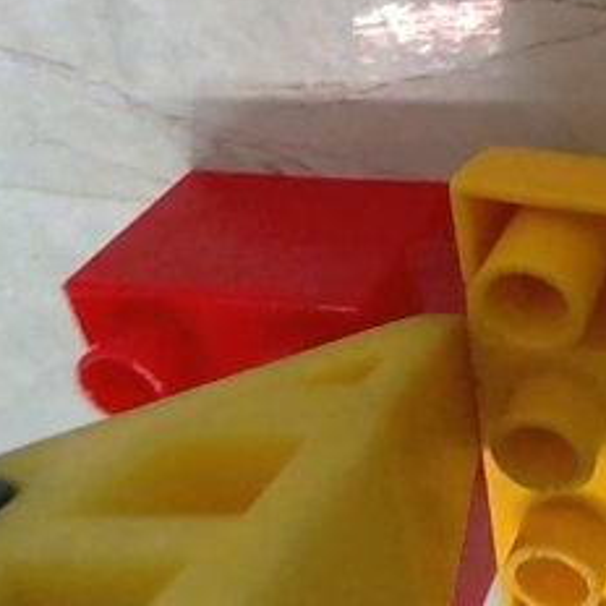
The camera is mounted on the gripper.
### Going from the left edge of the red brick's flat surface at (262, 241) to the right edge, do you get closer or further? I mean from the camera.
Closer.

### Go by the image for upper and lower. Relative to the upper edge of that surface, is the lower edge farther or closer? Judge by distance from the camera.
Closer.

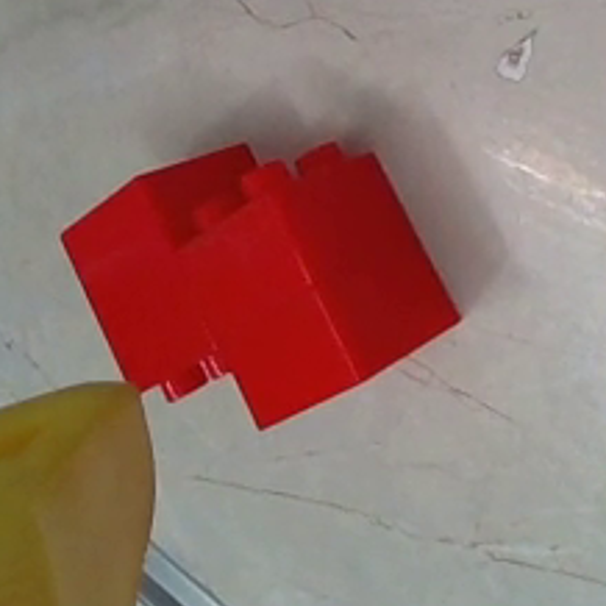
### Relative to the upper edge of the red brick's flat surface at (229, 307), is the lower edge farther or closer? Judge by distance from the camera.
Farther.

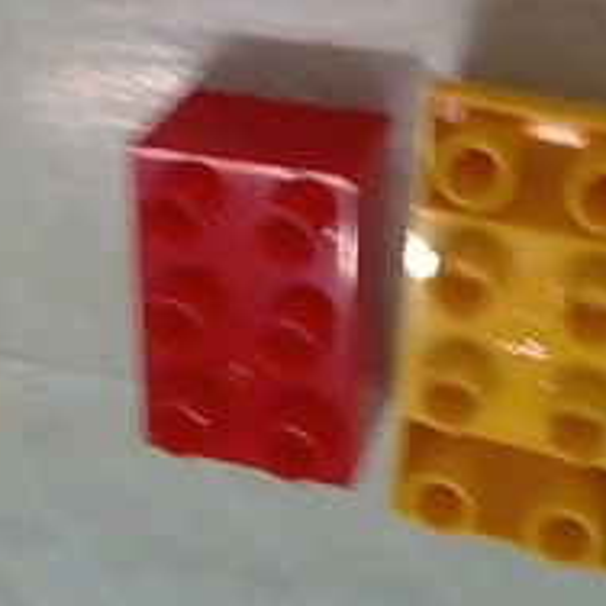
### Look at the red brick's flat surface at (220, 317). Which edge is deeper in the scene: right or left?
The left edge.

